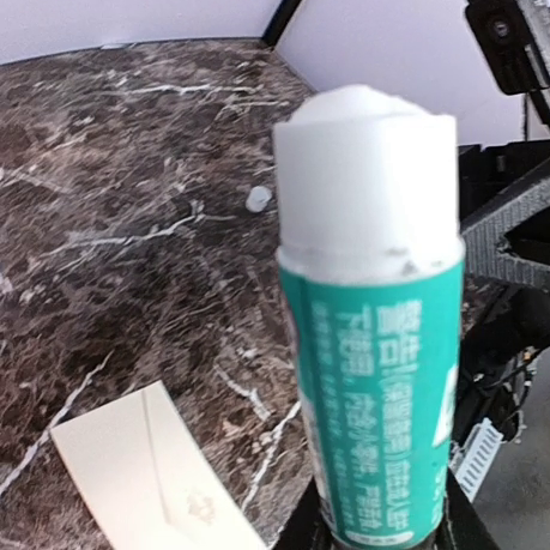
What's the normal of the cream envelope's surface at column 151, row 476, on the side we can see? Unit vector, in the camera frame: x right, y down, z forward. x=0.36, y=-0.54, z=-0.76
